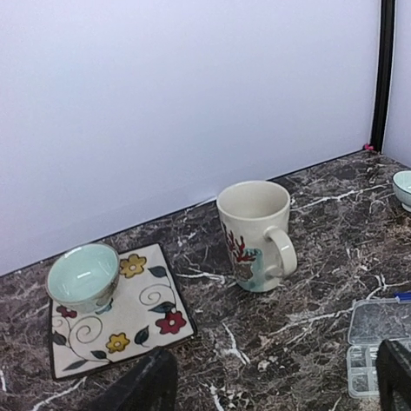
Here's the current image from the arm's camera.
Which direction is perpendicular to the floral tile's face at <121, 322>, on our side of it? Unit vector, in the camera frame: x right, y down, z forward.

[-0.14, -0.84, -0.52]

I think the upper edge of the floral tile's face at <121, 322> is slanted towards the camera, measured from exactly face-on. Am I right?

no

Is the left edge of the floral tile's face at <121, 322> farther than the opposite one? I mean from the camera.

yes

